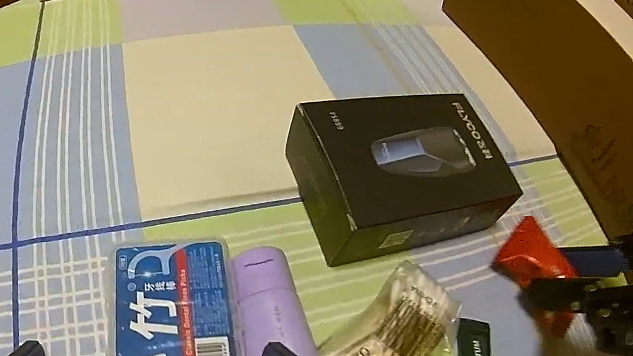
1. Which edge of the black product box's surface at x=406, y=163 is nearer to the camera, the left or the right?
Left.
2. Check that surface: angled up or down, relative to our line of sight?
Up.
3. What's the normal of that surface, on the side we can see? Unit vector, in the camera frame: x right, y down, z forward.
x=0.26, y=-0.55, z=-0.79
